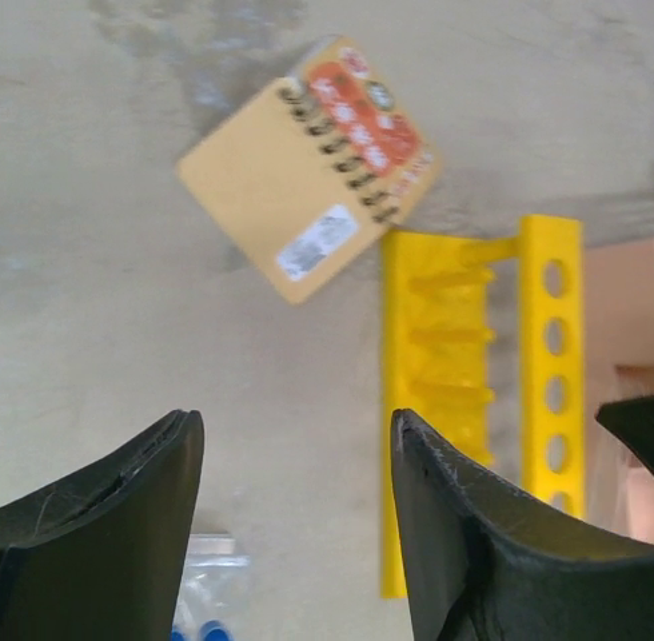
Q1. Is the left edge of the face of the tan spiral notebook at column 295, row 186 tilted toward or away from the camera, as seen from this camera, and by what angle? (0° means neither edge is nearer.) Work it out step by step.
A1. Normal (right, down, forward): x=0.19, y=0.25, z=-0.95
Result: Toward by 8°.

